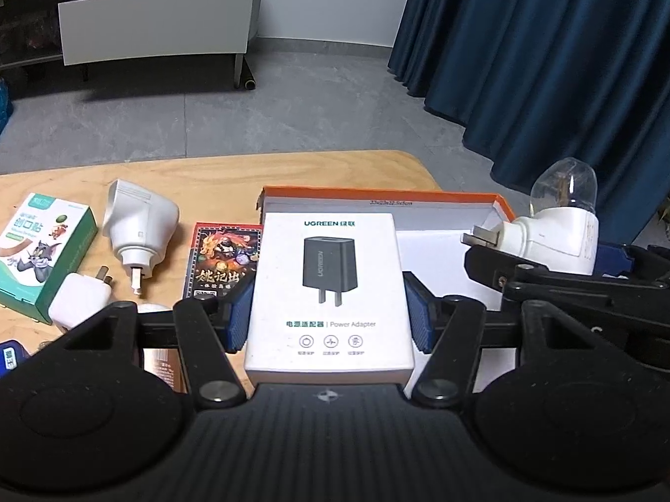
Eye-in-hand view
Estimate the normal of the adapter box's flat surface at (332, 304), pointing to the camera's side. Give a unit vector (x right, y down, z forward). (-0.01, -0.76, -0.65)
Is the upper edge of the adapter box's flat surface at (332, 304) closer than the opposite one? no
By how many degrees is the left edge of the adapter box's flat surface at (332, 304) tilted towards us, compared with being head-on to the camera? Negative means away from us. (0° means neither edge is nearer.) -1
